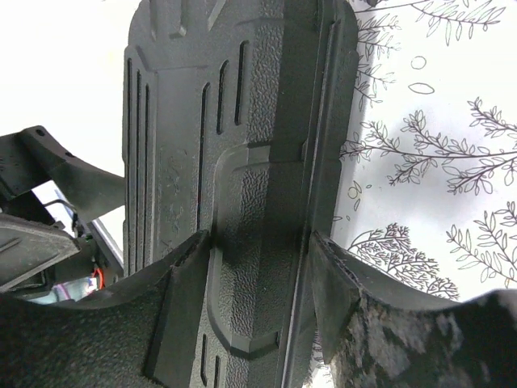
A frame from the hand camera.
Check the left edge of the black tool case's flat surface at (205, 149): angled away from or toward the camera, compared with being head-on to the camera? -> Away from the camera
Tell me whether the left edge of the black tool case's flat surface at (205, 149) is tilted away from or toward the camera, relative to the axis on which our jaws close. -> Away from the camera
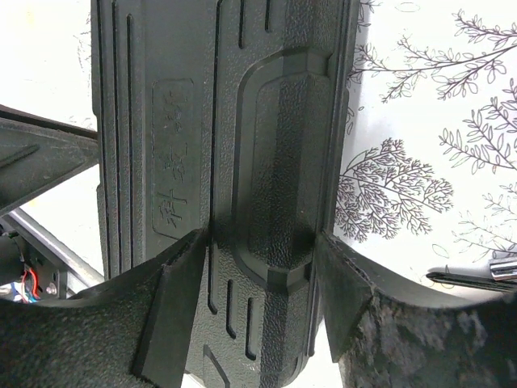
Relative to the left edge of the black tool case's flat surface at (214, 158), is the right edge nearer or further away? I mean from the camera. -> Nearer
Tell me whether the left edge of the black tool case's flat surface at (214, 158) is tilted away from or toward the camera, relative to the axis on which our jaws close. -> Away from the camera
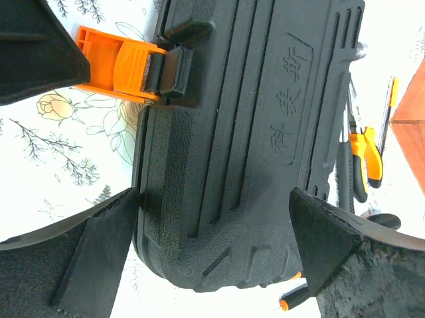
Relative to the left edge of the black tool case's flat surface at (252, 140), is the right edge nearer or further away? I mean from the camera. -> Further away
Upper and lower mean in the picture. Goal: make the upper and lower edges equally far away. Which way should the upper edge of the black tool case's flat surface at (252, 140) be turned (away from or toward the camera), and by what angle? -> Turn it away from the camera by 4°
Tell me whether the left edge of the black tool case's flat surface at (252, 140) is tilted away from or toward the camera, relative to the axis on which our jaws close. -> Toward the camera
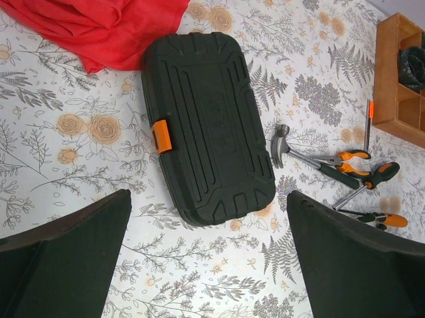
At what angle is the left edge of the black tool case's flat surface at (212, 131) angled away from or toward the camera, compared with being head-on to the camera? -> Toward the camera by 25°
